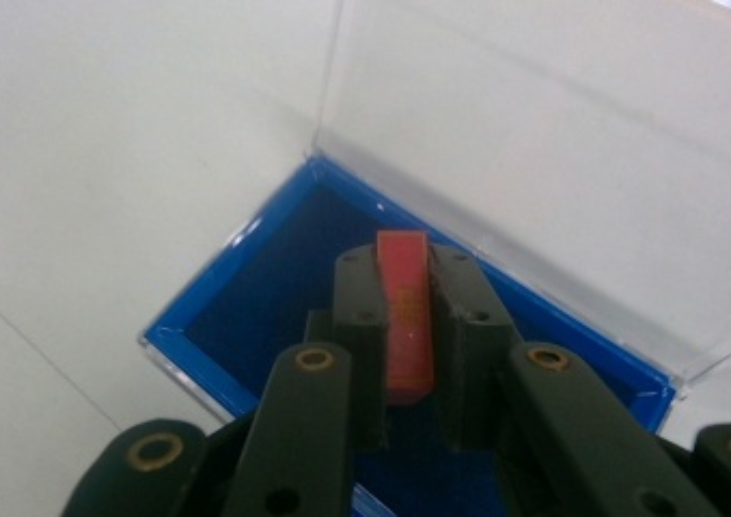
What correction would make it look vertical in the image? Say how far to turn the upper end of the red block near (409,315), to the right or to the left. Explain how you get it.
Ends: upper (402,230); lower (417,403)
Result: turn it 5° right
